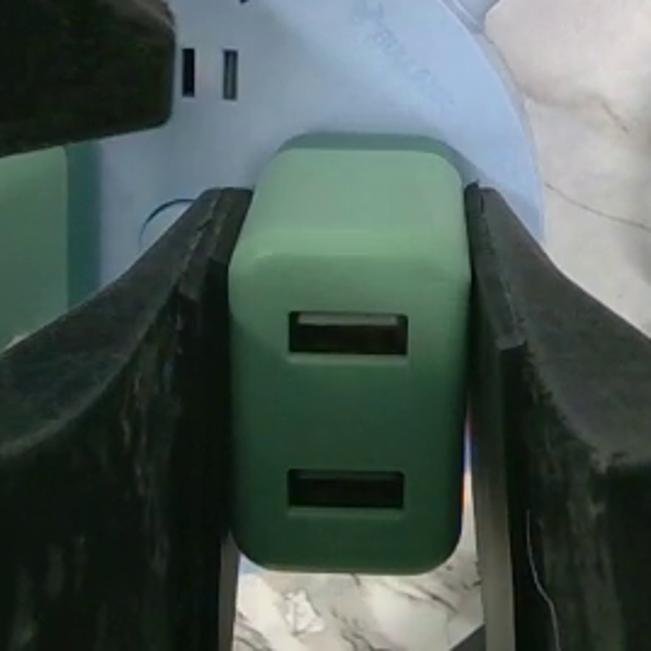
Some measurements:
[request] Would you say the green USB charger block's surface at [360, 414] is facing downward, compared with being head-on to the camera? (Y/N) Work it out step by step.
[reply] Normal (right, down, forward): [-0.10, 0.33, -0.94]
Result: Y
